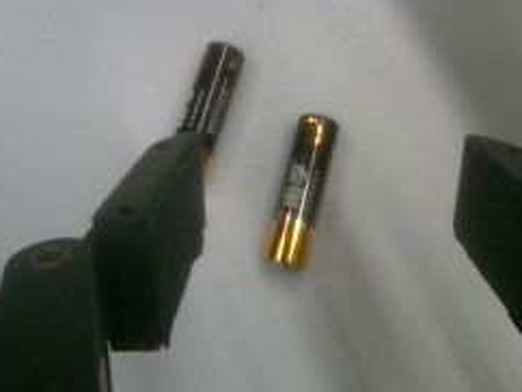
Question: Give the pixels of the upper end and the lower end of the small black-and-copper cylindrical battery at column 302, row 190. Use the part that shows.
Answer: column 319, row 115 and column 284, row 267

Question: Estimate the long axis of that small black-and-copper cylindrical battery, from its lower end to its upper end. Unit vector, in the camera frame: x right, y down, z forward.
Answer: x=0.24, y=-0.97, z=0.09

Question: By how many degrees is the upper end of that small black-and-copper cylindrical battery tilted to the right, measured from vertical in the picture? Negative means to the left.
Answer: 13

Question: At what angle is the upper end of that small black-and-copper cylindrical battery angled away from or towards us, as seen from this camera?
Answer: away by 7°

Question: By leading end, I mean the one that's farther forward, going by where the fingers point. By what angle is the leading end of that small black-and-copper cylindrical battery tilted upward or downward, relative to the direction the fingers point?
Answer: up by 58°

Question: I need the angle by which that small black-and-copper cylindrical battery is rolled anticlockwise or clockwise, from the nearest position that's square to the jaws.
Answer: clockwise by 15°

